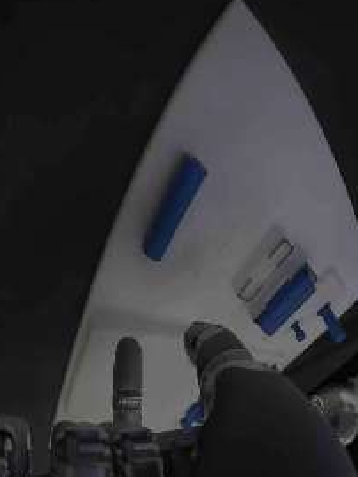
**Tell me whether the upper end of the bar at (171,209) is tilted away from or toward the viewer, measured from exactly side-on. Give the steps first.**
Ends: upper (197,161); lower (147,256)
Axis, lower to upper (right, down, forward): [0.53, -0.78, -0.34]
Result: Toward

